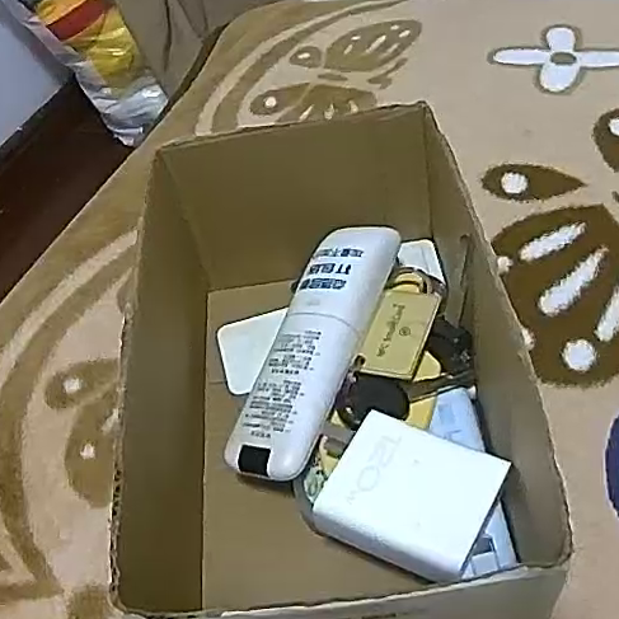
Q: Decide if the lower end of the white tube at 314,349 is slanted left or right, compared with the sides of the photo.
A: Left
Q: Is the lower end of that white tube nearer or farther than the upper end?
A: Nearer
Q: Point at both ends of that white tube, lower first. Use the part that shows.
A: 258,479 and 369,217
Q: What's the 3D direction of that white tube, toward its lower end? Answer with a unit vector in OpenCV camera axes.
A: x=-0.35, y=0.82, z=-0.46
